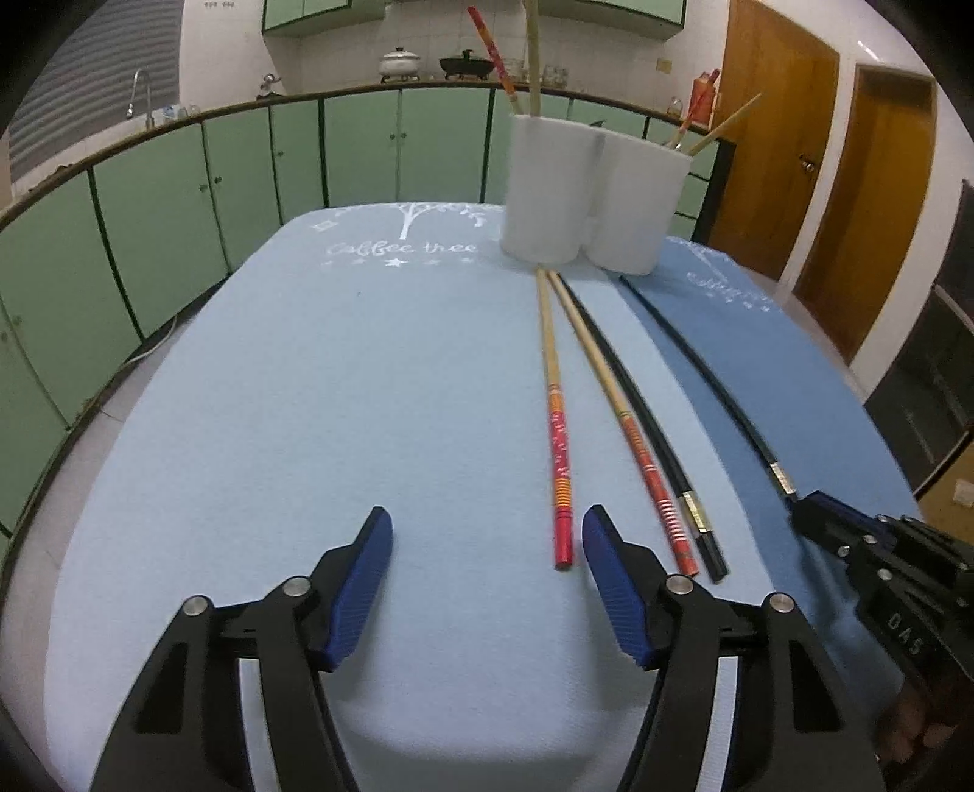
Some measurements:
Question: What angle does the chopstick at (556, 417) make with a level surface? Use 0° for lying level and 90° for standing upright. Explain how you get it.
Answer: Ends: upper (539, 267); lower (566, 569)
Axis, lower to upper (right, down, forward): (0.06, -0.68, 0.73)
Up: (0.08, -0.71, -0.70)
Result: 1 degree

